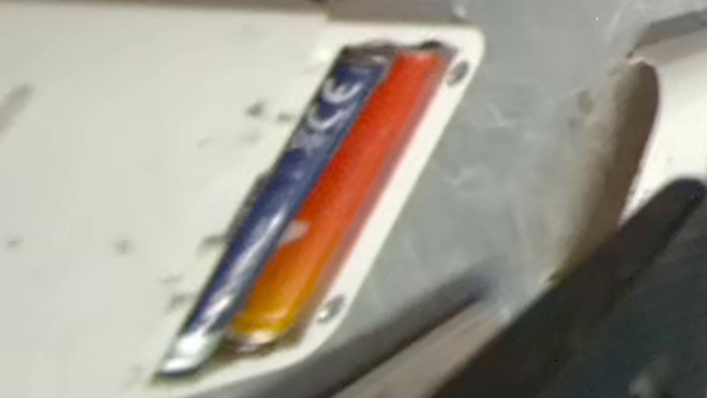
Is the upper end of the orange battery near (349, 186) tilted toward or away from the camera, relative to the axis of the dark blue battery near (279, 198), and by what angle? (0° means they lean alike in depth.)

Away by 5°

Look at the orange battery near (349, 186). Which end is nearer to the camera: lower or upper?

Upper

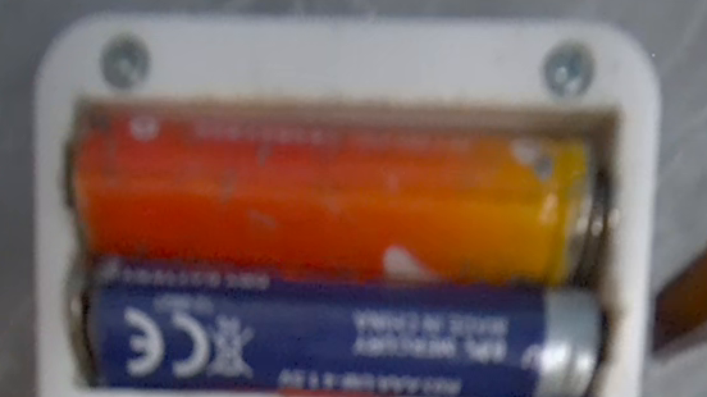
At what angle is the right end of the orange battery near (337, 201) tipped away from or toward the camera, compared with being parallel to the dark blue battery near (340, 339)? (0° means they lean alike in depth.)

Toward by 2°

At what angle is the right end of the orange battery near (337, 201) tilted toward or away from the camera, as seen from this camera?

Toward by 3°

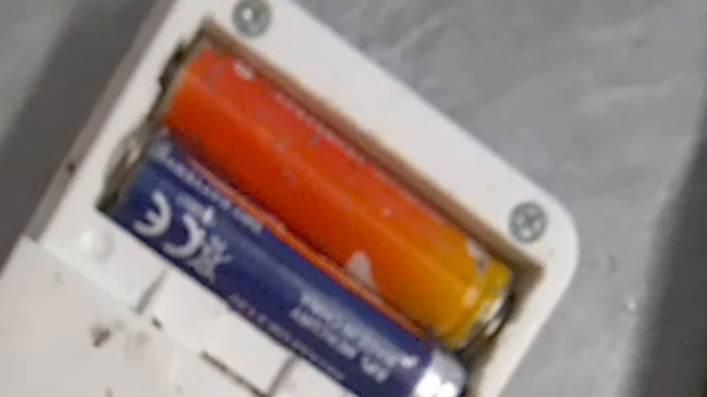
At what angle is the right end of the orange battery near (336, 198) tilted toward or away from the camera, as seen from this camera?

Away by 7°

